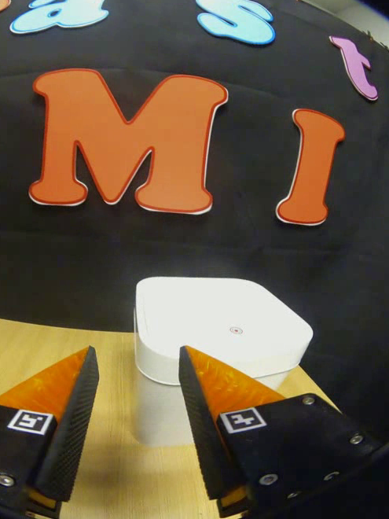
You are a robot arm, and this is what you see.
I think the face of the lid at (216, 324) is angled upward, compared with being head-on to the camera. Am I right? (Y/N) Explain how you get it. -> Normal (right, down, forward): x=0.14, y=-0.94, z=-0.31
Result: Y
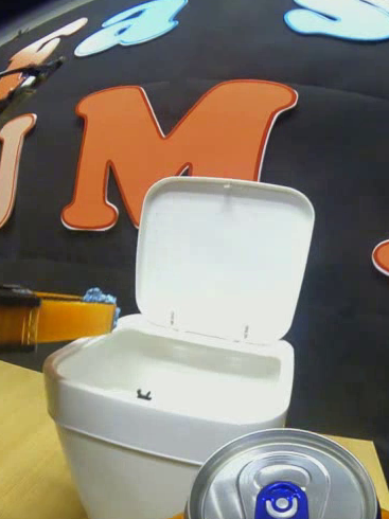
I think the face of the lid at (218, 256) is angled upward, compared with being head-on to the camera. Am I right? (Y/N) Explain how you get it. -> Normal (right, down, forward): x=-0.33, y=0.16, z=-0.93
Result: N
